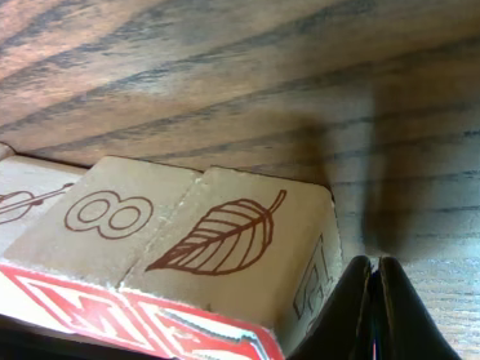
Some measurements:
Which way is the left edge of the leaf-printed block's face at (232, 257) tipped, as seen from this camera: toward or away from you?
Away
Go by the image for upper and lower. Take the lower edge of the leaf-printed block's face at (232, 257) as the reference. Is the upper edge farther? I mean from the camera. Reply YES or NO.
YES
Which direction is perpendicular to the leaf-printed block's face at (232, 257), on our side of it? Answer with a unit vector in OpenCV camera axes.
[-0.30, -0.65, -0.70]
